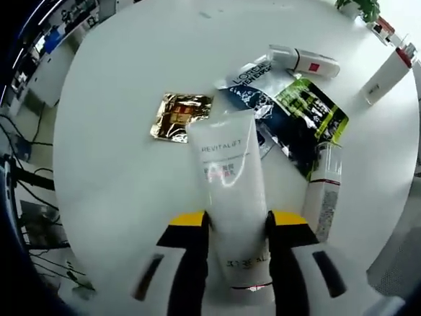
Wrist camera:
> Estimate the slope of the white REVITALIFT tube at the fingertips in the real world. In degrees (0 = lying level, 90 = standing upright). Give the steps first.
Ends: lower column 250, row 288; upper column 219, row 115
Axis, upper to lower (right, down, forward): [0.16, 0.99, 0.03]
Up: [-0.11, -0.24, -0.97]
Result: 16°
